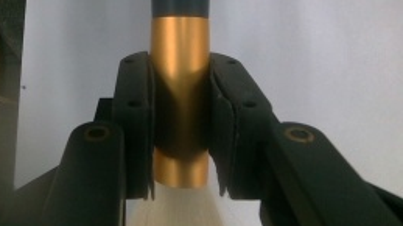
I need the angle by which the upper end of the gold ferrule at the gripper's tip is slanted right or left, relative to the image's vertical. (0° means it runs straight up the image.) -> right by 1 degree
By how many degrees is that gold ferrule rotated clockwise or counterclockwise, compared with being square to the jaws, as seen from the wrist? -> clockwise by 1 degree
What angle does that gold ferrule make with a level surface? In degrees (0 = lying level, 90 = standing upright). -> 9 degrees
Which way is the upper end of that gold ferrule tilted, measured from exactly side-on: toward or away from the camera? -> toward the camera
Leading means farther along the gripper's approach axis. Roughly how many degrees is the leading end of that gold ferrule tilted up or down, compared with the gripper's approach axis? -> up by 74 degrees
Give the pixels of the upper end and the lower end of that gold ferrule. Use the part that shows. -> (183, 17) and (179, 187)
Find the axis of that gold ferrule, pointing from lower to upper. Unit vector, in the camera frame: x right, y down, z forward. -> x=0.03, y=-0.98, z=-0.18
